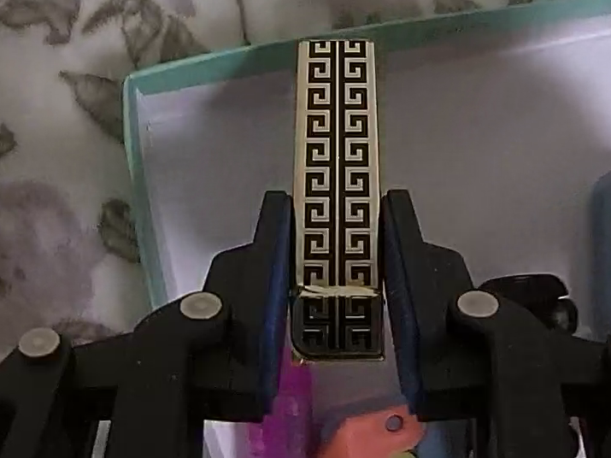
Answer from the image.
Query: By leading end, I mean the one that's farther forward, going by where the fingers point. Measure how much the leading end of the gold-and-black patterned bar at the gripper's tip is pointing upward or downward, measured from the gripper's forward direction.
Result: Up by 45 deg.
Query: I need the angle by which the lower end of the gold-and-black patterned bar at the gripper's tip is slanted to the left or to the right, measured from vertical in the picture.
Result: Left by 1 deg.
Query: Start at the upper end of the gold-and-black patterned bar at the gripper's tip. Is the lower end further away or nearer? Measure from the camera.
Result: Nearer.
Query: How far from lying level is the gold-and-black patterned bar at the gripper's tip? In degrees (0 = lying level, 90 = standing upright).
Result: 4 deg.
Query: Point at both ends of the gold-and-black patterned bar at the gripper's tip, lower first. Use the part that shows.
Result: 335,360 and 340,38
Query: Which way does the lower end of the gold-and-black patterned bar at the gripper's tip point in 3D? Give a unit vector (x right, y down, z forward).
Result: (-0.04, 0.98, -0.22)
